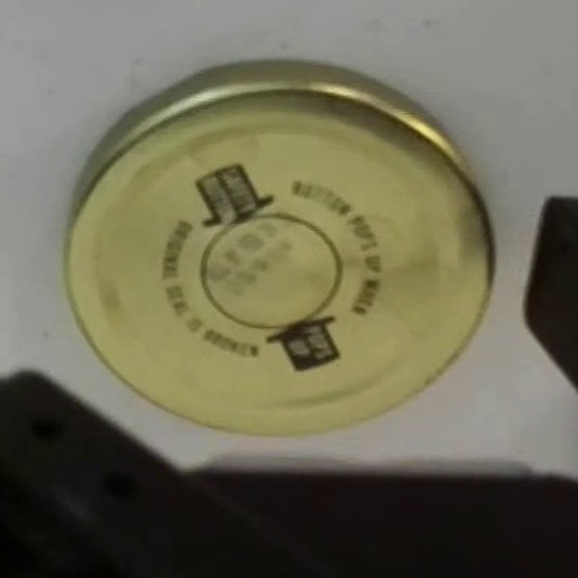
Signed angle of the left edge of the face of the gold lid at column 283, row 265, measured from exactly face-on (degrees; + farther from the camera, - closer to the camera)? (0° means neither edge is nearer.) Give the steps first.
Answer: Normal (right, down, forward): [0.07, 0.53, -0.85]
Result: -5
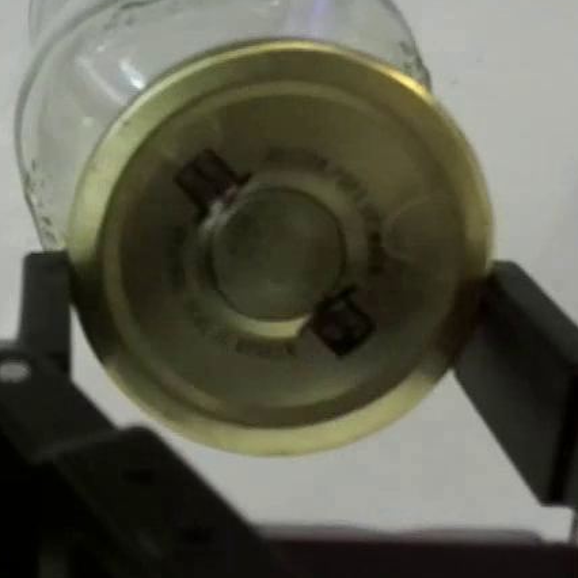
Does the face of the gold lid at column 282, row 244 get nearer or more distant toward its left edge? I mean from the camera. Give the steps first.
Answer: Normal (right, down, forward): [0.17, 0.39, -0.91]
Result: nearer
